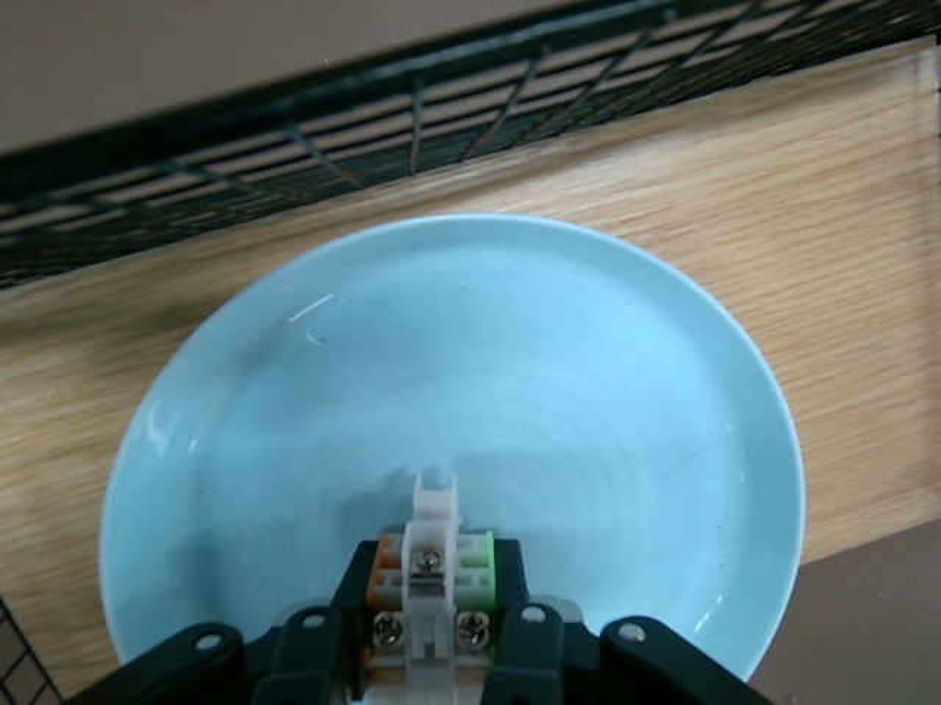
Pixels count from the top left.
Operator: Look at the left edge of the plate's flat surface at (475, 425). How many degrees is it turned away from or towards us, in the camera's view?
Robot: 7 degrees towards us
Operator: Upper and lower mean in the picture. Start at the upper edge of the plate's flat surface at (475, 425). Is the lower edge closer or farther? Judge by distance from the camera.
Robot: Farther
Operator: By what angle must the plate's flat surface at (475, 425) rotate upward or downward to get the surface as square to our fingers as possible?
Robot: Turn it 8 degrees upward
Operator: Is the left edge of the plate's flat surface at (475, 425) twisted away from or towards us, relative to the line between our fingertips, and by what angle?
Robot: 7 degrees towards us
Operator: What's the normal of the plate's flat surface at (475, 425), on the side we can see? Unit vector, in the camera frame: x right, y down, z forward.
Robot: (0.11, 0.22, -0.97)
